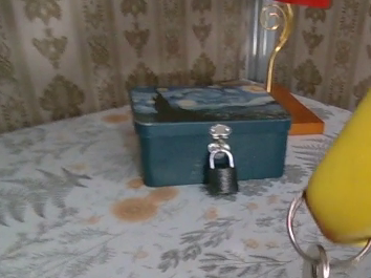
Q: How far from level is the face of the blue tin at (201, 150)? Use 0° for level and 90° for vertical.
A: 87°
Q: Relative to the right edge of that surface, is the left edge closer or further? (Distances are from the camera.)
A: Closer
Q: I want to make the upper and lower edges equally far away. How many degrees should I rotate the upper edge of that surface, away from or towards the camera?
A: Turn it away from the camera by 26°
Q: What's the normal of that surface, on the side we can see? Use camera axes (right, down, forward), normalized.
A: (0.15, 0.41, -0.90)
